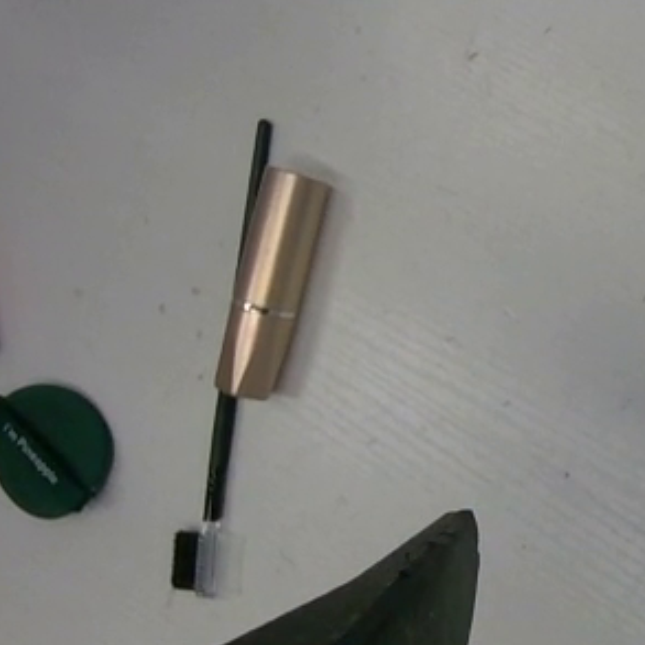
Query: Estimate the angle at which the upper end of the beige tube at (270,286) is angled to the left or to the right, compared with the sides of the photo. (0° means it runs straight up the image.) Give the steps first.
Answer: Ends: upper (298,174); lower (243,398)
Result: to the right by 14°
